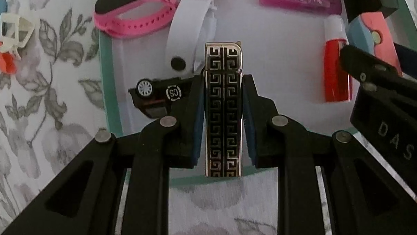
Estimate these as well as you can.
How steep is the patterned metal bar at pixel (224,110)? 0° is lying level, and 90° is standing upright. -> 7°
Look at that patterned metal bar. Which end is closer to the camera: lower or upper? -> the upper end
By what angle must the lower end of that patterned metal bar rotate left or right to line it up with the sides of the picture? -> turn it right by 1°
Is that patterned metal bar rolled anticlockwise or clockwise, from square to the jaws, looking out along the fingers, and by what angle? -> 0°
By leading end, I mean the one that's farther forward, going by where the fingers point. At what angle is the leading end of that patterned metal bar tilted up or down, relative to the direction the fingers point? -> up by 62°
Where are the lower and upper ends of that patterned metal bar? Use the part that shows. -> (223,177) and (224,42)
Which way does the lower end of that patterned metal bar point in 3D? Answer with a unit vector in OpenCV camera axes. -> (-0.01, 0.98, 0.20)
